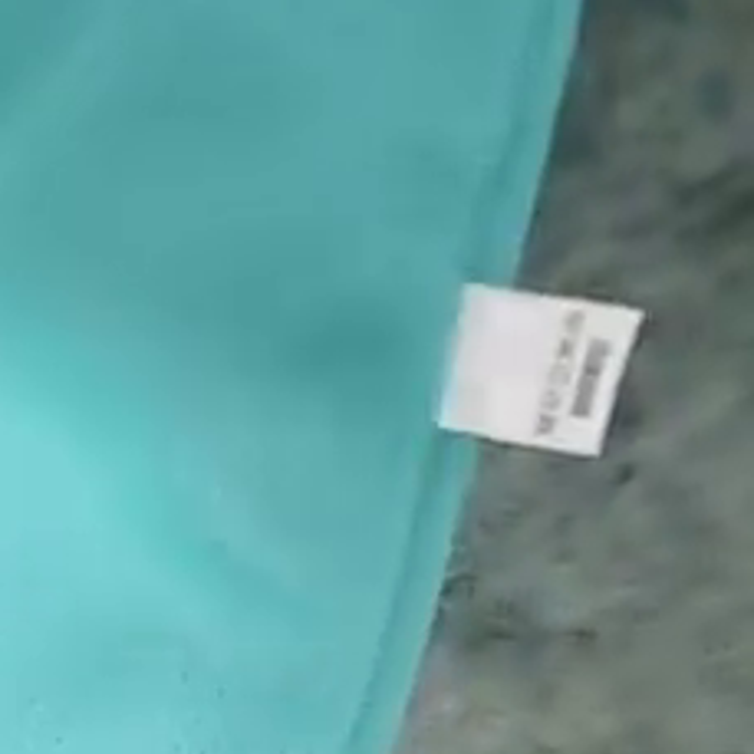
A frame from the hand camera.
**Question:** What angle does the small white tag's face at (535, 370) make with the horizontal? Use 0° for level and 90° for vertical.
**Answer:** 3°

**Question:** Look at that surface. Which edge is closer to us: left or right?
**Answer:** left

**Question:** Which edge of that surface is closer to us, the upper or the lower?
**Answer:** upper

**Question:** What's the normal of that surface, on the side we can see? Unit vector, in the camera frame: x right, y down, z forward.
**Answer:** x=0.31, y=0.21, z=-0.93

